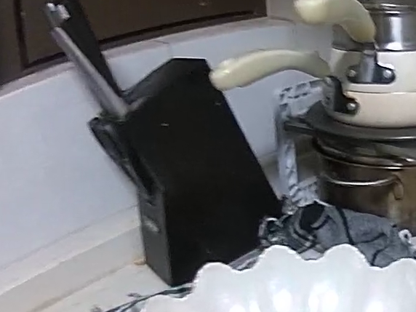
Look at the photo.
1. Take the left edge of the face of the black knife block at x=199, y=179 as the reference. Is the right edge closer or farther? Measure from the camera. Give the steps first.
Normal (right, down, forward): [0.46, 0.20, -0.87]
Result: farther
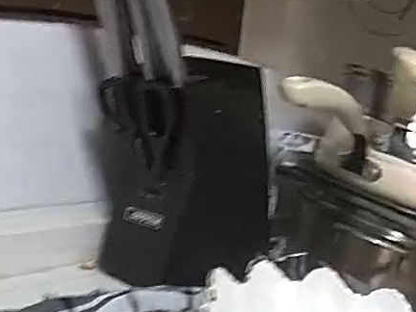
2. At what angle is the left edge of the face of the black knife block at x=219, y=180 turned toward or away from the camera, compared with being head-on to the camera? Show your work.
Normal (right, down, forward): [0.74, 0.20, -0.65]
Result: toward by 50 degrees
